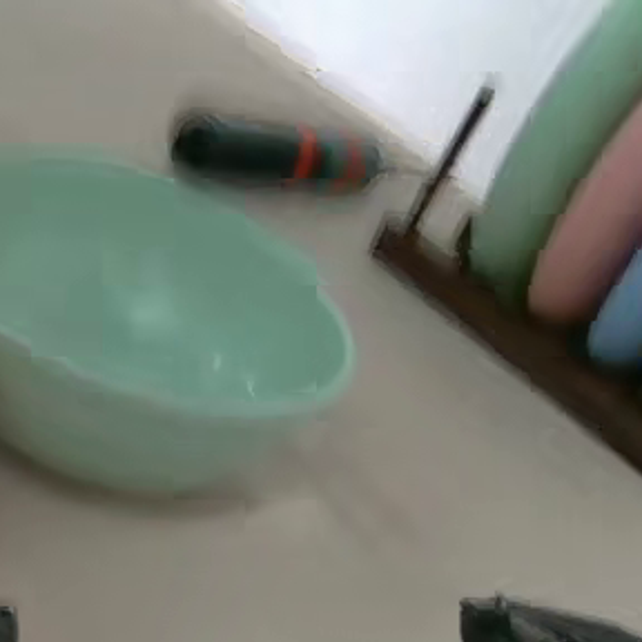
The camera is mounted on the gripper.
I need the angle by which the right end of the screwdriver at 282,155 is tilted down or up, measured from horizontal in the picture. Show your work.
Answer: Ends: right 395,171; left 171,140
Result: 8° down.
